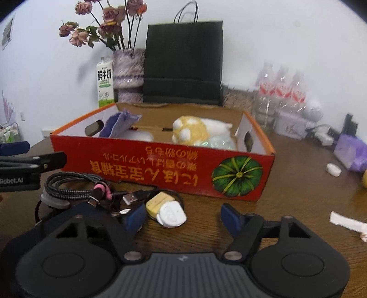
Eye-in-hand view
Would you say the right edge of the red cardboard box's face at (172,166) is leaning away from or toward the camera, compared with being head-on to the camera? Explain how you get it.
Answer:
Normal (right, down, forward): [-0.17, 0.46, -0.87]
Result: Toward the camera
